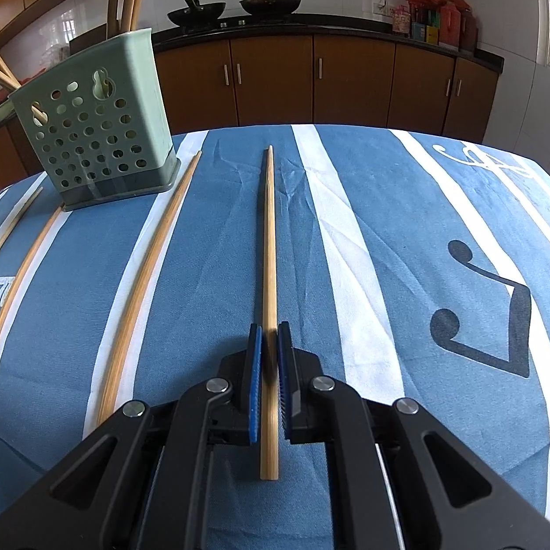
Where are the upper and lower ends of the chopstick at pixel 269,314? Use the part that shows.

269,145 and 269,480

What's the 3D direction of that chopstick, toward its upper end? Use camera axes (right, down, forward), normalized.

x=-0.01, y=-0.79, z=0.61

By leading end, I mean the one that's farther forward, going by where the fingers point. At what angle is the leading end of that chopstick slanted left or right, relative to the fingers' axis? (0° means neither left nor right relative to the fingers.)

0 degrees

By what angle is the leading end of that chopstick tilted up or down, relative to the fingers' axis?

35 degrees up

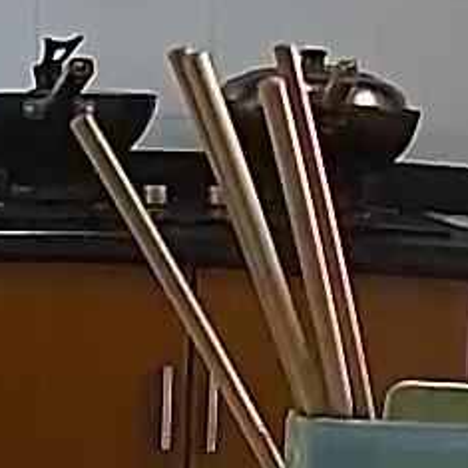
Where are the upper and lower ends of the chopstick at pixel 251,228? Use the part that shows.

184,45 and 313,414

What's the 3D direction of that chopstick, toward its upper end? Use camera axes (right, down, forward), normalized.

x=-0.31, y=-0.91, z=-0.29

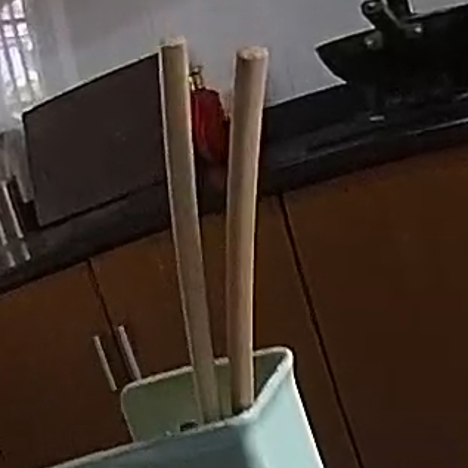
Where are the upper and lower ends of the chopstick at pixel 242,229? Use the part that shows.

254,48 and 242,412

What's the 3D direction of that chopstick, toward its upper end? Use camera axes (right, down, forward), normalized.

x=-0.01, y=-0.88, z=-0.48

